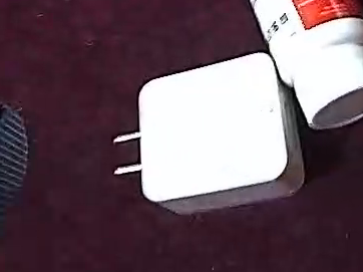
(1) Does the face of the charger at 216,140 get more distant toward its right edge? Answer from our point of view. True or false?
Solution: False.
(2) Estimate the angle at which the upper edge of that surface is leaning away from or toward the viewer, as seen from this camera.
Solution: 16° away.
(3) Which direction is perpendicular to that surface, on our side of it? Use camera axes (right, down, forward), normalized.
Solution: [-0.43, -0.26, -0.86]
